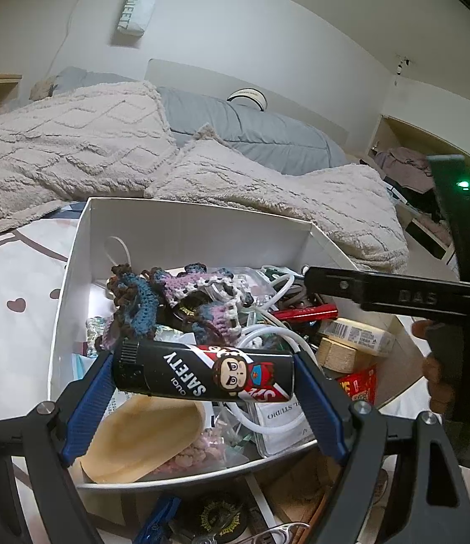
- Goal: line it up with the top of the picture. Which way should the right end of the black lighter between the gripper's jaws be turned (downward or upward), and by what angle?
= Turn it 4 deg up
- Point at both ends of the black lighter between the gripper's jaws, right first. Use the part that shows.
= (295, 378) and (111, 363)
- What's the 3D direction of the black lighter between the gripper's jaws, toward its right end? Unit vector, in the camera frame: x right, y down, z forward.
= x=0.99, y=0.07, z=0.09
